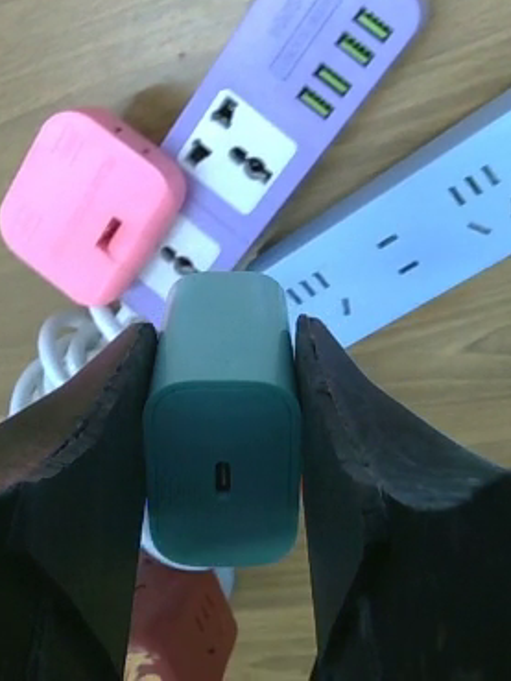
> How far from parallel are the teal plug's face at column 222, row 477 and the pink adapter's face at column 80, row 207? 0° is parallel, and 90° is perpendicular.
15°
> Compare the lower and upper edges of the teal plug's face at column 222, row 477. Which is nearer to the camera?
Upper
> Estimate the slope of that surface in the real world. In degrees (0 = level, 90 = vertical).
16°
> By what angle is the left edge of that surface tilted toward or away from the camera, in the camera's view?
3° away
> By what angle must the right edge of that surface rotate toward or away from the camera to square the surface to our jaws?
0°
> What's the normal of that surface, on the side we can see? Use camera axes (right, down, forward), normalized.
(0.00, 0.51, -0.86)
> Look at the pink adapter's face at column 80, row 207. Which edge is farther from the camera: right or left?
Left
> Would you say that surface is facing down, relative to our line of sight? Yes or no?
Yes
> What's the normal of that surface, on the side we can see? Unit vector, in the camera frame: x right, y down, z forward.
(-0.24, 0.42, -0.87)
